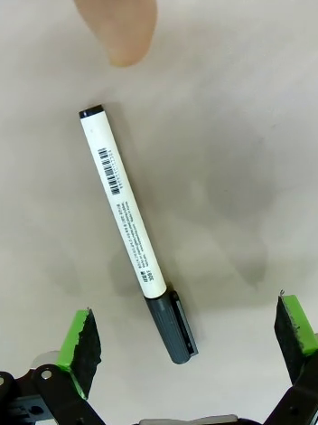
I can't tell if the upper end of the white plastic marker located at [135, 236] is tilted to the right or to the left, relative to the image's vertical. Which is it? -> To the left
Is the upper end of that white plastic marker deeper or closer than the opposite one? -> Closer
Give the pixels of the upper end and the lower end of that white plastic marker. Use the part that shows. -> [89, 108] and [185, 362]
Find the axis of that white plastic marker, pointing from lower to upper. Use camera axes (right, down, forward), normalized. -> x=-0.29, y=-0.88, z=-0.36
